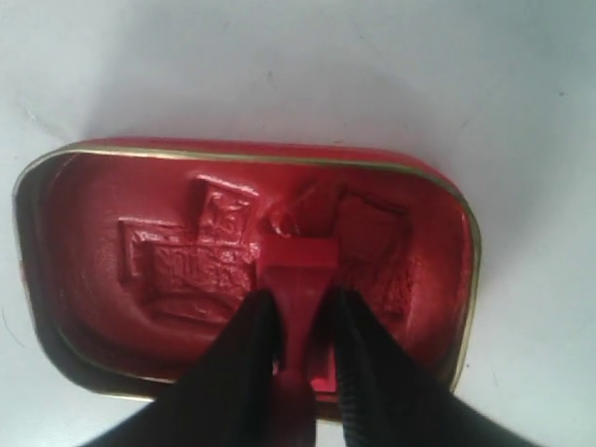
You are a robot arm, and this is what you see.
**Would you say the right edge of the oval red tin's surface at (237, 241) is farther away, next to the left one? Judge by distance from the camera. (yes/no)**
no

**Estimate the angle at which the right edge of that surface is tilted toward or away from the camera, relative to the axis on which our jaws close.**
8 deg toward the camera

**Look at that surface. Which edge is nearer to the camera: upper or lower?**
the upper edge

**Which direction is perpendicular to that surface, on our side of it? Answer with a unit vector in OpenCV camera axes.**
(-0.14, 0.32, -0.94)

